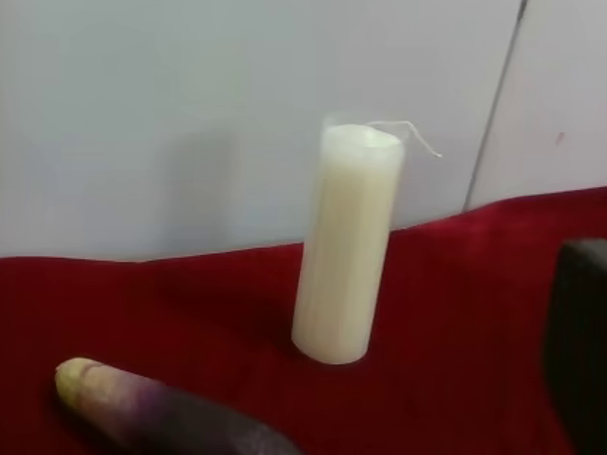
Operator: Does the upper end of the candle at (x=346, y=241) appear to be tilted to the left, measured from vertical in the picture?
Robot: no
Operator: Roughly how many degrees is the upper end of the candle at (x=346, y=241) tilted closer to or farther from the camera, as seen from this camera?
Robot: 31° closer
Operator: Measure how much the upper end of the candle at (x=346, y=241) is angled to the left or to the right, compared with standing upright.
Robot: 2° left
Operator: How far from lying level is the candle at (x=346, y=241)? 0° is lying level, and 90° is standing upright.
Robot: 87°
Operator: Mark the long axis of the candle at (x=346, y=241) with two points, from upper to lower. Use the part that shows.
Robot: (x=368, y=124) and (x=323, y=362)
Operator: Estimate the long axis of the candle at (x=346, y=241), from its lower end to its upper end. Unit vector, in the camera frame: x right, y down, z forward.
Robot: [0.15, -0.85, -0.50]
